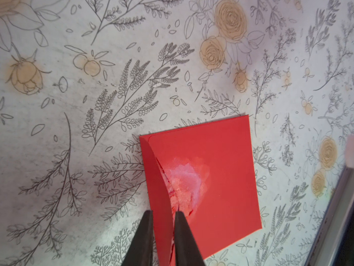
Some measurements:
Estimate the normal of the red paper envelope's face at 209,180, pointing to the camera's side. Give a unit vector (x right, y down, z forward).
x=0.43, y=0.05, z=-0.90
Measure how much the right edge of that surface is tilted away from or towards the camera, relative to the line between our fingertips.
22 deg away from the camera
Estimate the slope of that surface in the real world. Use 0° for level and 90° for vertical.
1 deg
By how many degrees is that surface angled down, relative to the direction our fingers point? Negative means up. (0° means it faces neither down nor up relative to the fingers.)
-27
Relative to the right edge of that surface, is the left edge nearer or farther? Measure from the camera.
nearer
